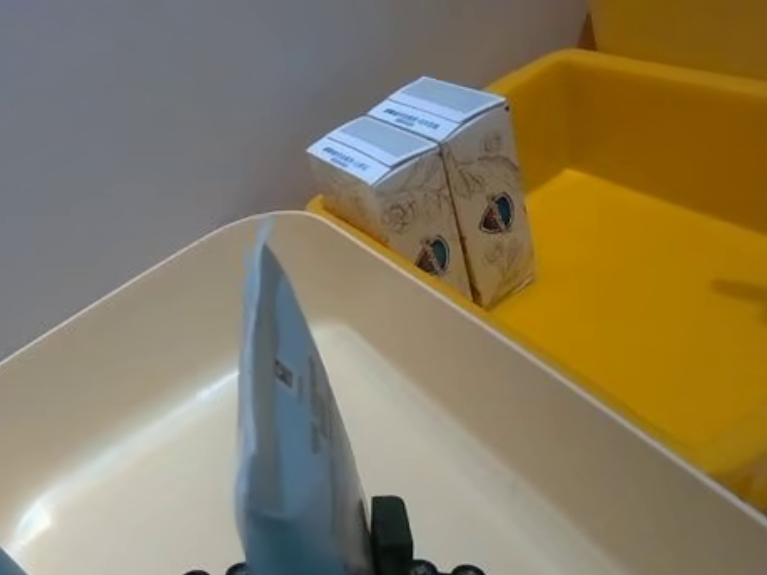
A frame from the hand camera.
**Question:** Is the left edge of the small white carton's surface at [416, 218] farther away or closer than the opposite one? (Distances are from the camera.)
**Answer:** closer

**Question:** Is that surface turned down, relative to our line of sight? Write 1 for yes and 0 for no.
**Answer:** 1

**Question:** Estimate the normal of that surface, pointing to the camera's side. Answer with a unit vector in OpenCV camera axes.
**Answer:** x=0.50, y=0.41, z=-0.76

